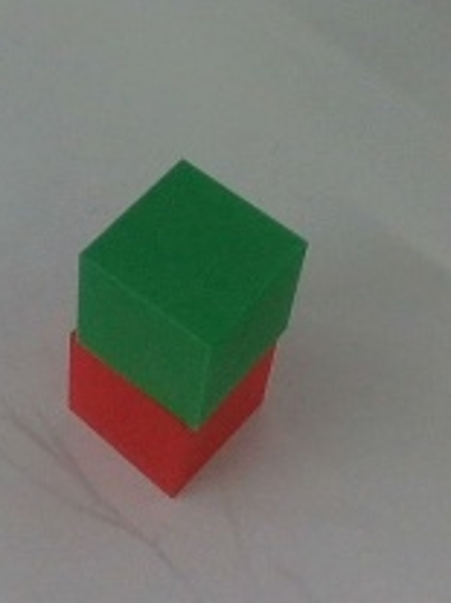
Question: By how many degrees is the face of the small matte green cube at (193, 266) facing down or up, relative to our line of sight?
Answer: 30° up

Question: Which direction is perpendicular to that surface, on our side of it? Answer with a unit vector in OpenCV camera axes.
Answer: [0.07, -0.48, -0.87]

